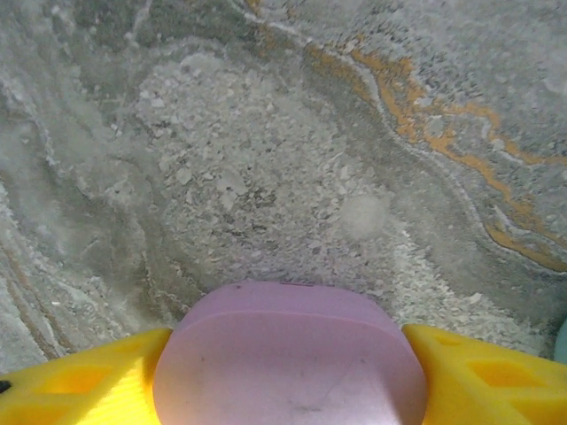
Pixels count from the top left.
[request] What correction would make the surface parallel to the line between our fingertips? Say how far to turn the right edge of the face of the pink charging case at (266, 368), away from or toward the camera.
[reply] Turn it away from the camera by 2°
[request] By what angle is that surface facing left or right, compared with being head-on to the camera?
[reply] Left by 5°
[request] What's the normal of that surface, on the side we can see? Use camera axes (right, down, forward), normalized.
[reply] [-0.04, 0.04, -1.00]
